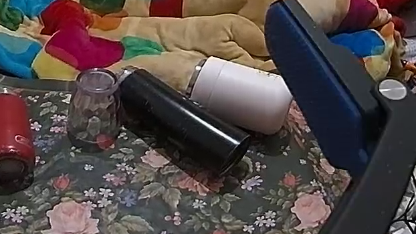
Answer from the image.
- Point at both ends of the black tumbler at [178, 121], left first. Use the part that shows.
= [120, 76] and [237, 163]
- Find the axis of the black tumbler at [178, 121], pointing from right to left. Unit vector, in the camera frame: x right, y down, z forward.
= x=-0.75, y=-0.56, z=0.35
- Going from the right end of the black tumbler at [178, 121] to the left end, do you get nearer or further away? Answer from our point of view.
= further away
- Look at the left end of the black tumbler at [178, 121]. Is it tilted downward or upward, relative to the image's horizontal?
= upward
